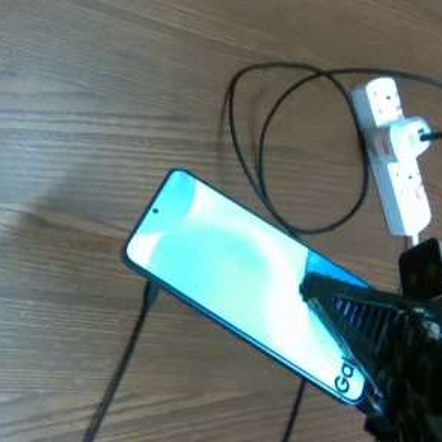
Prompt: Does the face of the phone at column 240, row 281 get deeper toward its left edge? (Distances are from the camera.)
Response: No

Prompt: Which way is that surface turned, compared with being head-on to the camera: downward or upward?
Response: Up

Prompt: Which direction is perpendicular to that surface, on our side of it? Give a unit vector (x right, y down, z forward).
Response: [0.36, -0.33, -0.87]

